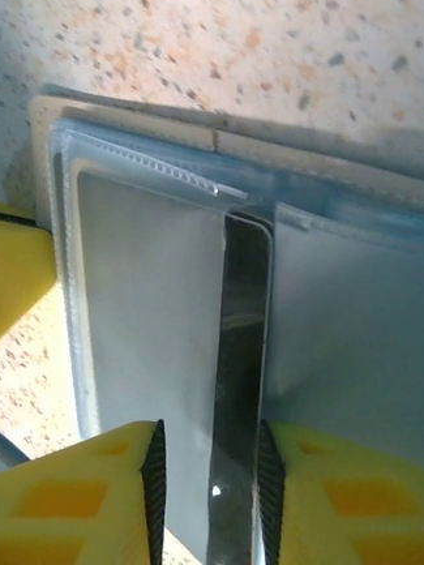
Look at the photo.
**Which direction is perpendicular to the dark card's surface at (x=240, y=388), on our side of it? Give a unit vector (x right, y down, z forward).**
x=-0.63, y=0.31, z=-0.71

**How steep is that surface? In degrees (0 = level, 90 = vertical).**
2°

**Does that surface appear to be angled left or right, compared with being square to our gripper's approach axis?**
Left

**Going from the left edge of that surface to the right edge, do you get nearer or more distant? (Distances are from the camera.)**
Nearer

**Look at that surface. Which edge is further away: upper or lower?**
The lower edge

